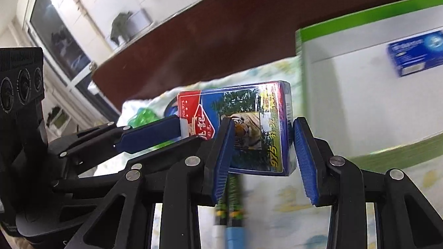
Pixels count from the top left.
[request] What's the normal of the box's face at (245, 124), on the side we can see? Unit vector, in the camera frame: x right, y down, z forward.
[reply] [-0.60, 0.11, -0.80]
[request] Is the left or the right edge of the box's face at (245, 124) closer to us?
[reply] right
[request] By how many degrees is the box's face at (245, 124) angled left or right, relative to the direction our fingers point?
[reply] 27° left
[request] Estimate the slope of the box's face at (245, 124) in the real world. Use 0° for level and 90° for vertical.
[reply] 39°
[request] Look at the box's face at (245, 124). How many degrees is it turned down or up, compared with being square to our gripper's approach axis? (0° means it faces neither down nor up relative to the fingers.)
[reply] 23° up
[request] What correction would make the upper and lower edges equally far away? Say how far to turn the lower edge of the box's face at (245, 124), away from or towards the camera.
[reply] turn it 8° towards the camera
